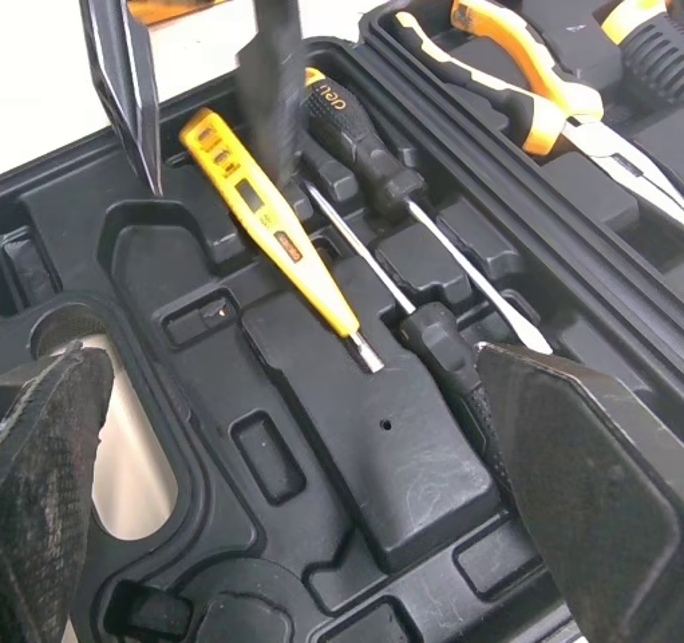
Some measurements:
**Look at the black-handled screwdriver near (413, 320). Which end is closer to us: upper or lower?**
the lower end

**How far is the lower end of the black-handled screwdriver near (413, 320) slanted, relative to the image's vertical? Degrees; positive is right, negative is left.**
35

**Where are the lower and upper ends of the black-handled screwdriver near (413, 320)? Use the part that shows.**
(526, 480) and (311, 176)

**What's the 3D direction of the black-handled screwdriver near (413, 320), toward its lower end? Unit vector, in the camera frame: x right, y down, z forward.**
[0.47, 0.77, -0.43]

